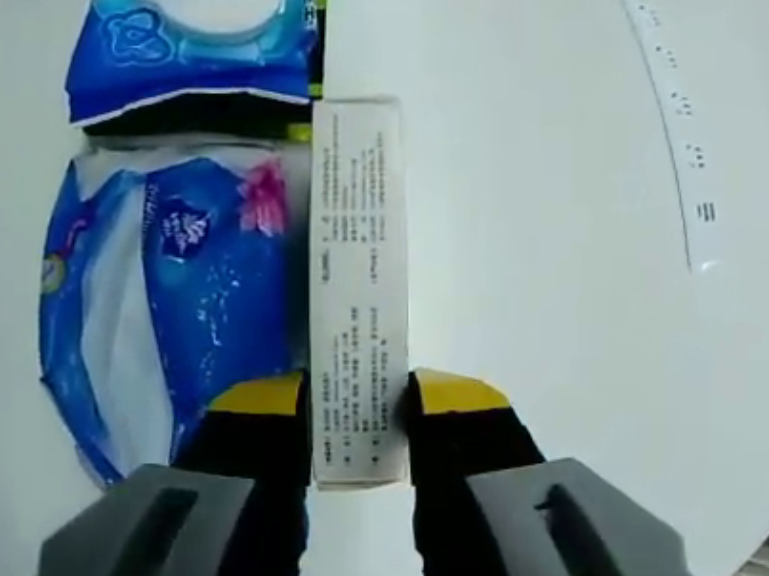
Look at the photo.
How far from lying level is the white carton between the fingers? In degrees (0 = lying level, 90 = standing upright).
3°
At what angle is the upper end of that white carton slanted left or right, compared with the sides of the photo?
0°
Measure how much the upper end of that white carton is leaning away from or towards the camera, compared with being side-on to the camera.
away from the camera by 3°
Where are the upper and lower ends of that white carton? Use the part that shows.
column 357, row 100 and column 358, row 486
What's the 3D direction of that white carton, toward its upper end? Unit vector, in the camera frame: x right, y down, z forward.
[-0.01, -1.00, 0.05]
